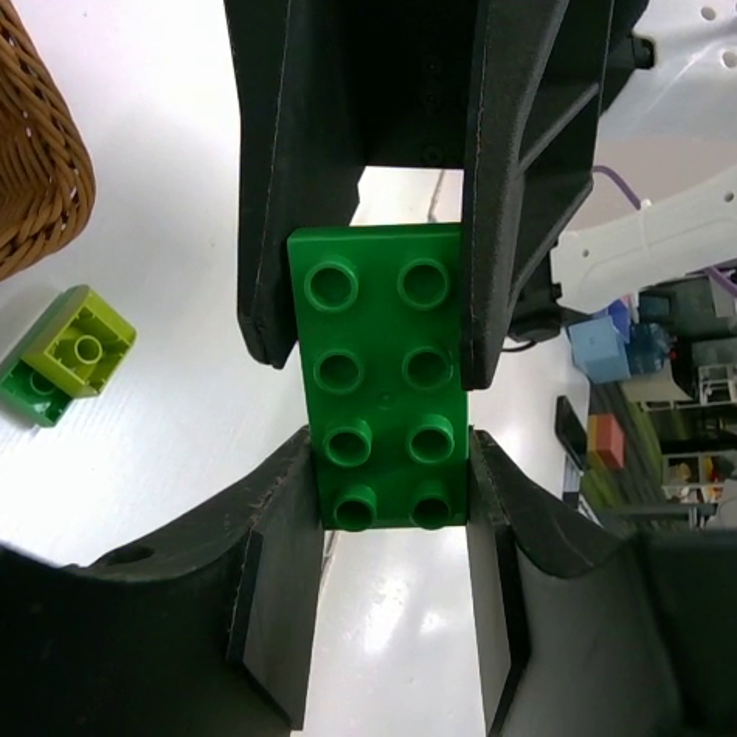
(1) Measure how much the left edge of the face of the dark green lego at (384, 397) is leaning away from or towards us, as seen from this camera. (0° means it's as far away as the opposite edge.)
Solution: 5° away from us
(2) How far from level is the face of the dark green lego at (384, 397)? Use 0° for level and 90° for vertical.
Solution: 67°
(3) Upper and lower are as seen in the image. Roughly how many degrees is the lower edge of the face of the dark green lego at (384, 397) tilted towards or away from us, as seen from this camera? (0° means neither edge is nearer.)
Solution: 26° away from us
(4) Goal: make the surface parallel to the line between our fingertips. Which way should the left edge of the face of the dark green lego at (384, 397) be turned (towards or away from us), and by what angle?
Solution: turn it 2° towards us
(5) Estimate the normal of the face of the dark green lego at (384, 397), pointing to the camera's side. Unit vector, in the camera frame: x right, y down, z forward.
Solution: [-0.11, 0.40, -0.91]
